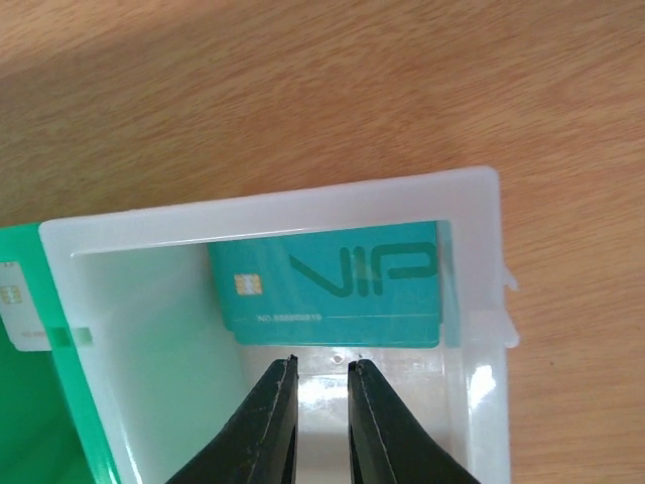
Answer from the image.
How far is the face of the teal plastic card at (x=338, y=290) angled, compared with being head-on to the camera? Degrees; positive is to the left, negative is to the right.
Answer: 10
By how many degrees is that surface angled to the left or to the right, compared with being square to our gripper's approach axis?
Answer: 11° left
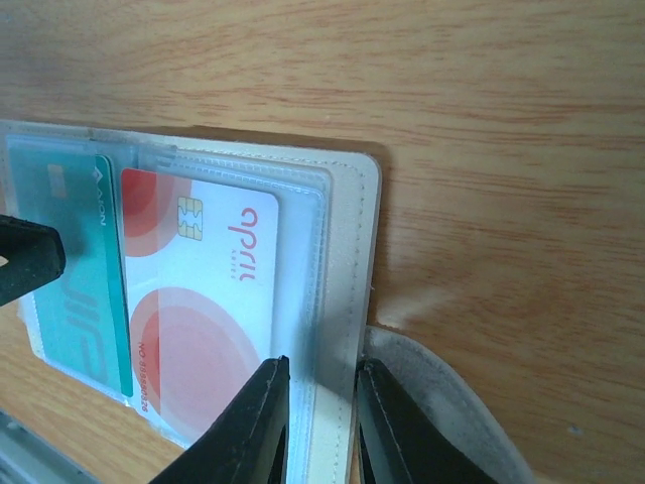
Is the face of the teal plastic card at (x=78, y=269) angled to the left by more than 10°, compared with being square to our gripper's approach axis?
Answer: yes
